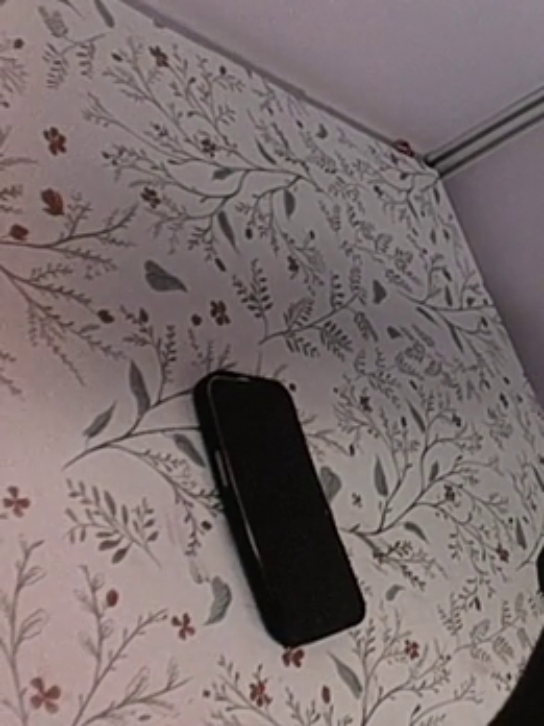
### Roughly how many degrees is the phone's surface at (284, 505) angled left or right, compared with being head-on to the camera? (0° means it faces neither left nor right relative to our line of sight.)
46 degrees right

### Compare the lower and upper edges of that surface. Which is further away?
Upper

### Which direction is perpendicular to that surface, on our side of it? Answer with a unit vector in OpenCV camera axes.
x=0.70, y=-0.39, z=-0.60

